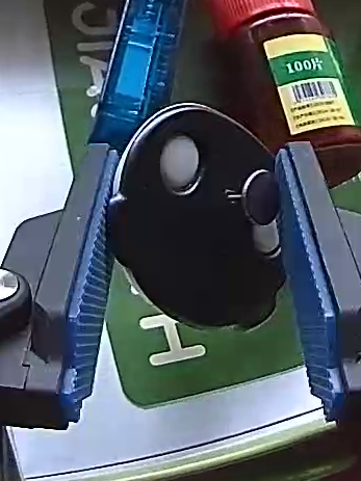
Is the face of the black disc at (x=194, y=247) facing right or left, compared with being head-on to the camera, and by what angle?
16 deg right
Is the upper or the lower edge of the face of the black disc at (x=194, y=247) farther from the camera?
lower
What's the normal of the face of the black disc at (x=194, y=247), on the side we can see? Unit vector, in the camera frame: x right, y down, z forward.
x=0.25, y=0.14, z=-0.96
